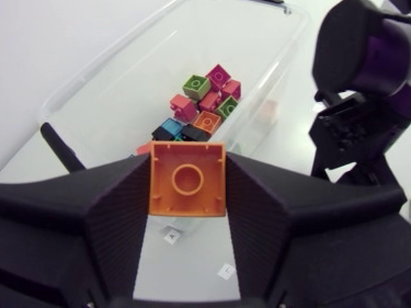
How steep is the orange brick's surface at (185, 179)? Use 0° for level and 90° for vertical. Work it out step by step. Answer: Normal (right, down, forward): (0.02, -0.06, -1.00)
Up: (-0.15, -0.48, -0.86)
Result: 28 degrees
